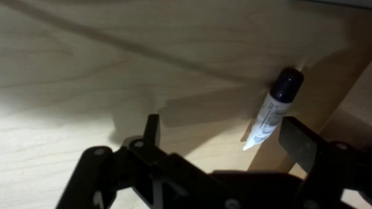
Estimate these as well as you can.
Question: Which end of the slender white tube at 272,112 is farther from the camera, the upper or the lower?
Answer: the lower end

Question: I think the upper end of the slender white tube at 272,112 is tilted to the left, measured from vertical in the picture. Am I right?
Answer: no

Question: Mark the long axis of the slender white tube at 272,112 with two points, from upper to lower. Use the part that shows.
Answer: 297,69 and 248,152

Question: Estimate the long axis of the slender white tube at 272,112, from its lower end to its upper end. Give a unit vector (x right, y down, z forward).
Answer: x=0.19, y=-0.76, z=-0.63

